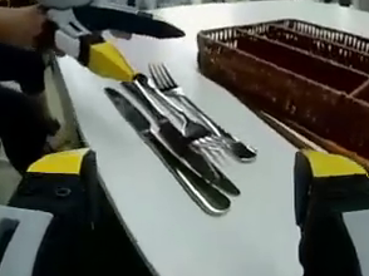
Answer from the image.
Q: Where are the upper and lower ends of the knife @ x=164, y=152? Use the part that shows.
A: x=108, y=86 and x=223, y=213
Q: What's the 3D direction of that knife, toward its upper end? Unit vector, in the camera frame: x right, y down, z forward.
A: x=-0.54, y=-0.52, z=0.67
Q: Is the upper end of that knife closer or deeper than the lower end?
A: Deeper.
